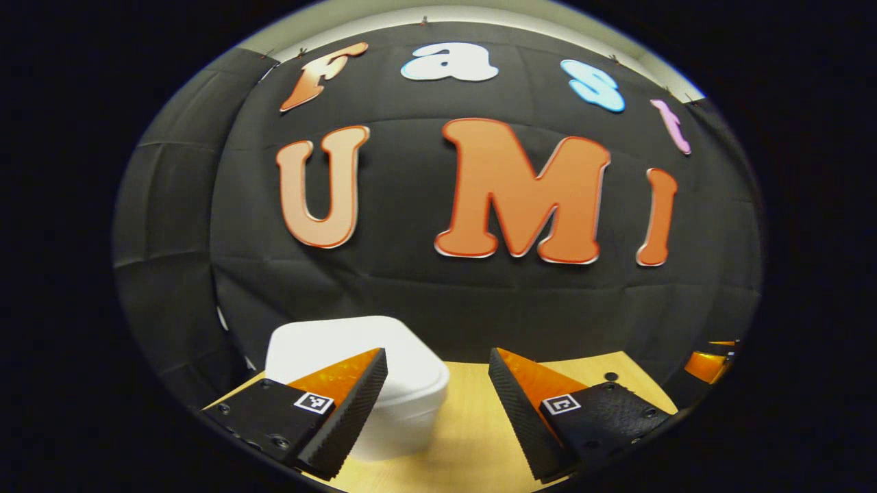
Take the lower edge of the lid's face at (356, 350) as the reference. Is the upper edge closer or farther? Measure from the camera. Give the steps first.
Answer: Normal (right, down, forward): x=0.07, y=-0.99, z=-0.13
Result: farther
